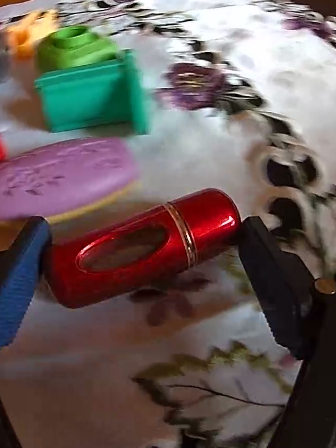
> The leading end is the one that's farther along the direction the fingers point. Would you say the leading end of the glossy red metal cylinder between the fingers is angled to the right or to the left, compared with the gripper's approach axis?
Right
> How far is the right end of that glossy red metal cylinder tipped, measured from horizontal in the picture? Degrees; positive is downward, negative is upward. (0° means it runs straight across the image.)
-21
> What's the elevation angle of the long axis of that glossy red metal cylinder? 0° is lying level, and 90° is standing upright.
5°
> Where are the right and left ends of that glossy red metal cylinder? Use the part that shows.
x=237, y=210 and x=49, y=284
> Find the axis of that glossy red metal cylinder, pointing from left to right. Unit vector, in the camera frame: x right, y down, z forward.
[0.91, -0.38, 0.15]
